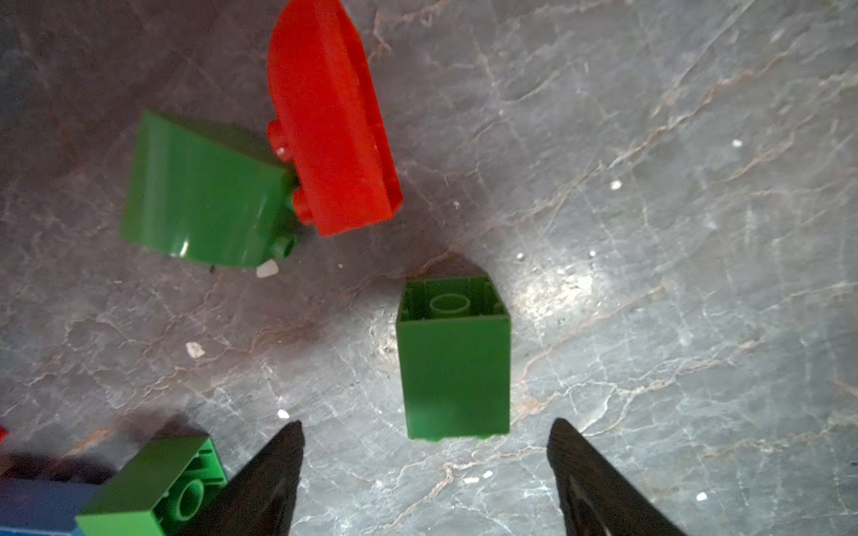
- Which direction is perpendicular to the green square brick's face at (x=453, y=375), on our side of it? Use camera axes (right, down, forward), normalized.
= [-0.01, 0.29, -0.96]
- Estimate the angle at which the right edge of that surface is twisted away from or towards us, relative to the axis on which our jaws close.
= 2 deg towards us.
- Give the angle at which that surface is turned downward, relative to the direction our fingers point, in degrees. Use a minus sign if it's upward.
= -10
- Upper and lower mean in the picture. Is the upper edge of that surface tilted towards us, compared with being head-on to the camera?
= Yes.
